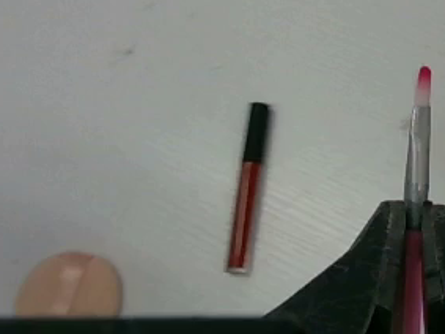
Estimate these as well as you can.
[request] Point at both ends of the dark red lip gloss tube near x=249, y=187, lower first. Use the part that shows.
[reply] x=235, y=273 and x=262, y=104
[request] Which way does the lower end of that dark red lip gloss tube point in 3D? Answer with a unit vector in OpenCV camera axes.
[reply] (-0.16, 0.97, -0.17)
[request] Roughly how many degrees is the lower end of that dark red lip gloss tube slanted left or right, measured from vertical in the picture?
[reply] left by 9°
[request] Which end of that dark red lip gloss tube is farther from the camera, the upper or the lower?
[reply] upper
